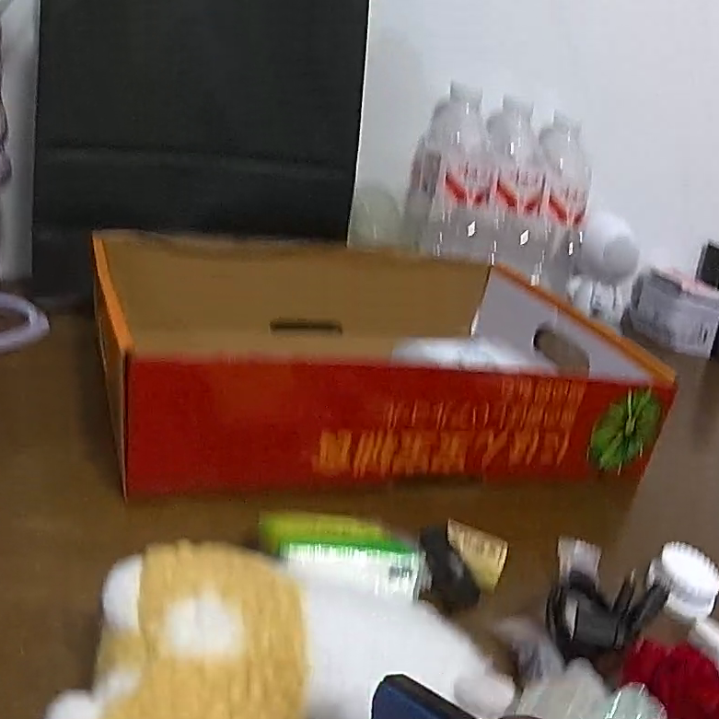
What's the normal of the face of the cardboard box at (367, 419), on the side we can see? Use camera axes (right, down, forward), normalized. [0.36, 0.45, -0.82]
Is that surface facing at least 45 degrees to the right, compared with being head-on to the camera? no
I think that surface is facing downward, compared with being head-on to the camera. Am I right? yes
